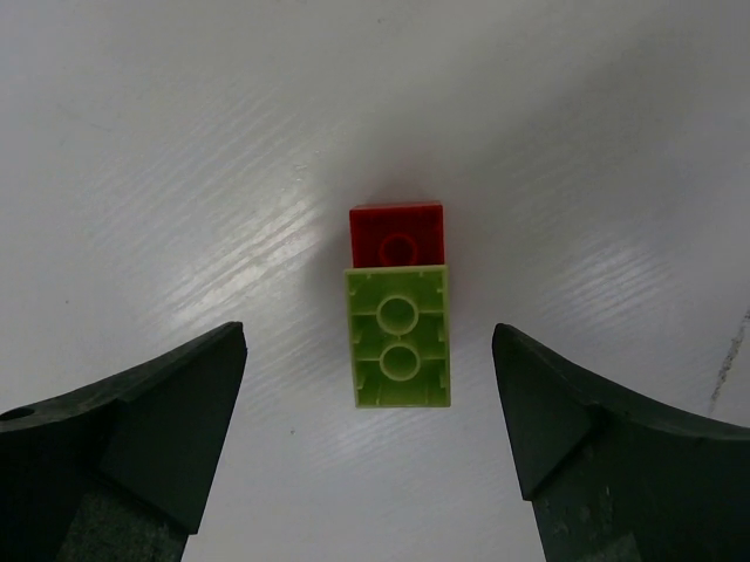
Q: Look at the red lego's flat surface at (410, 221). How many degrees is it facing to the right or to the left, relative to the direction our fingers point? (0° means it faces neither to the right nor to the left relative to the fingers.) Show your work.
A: Normal (right, down, forward): [-0.12, 0.20, -0.97]
Fingers: [0.02, -0.77, 0.64]
Result: 7° left
